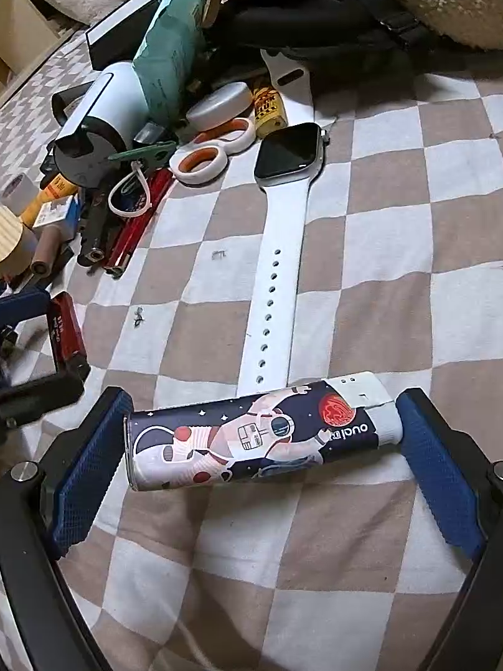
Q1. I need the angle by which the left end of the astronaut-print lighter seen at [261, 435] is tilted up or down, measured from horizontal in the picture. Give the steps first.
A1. Ends: left [124, 456]; right [395, 401]
Result: 11 degrees down

